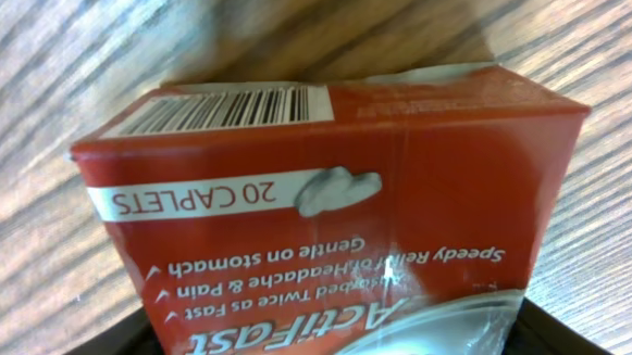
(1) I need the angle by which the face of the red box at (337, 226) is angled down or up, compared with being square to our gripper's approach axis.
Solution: Down by 1°.
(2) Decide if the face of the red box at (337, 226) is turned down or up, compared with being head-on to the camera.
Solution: Down.
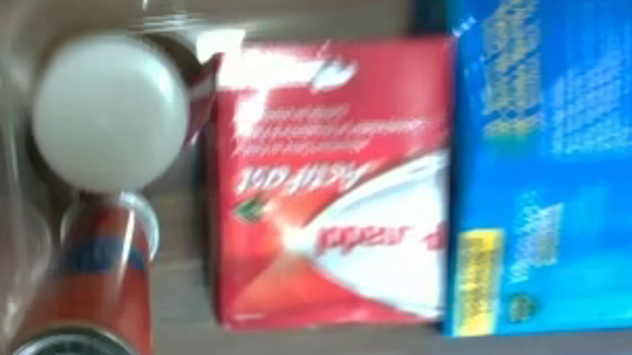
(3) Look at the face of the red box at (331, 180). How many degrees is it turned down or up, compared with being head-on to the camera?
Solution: Down by 6°.
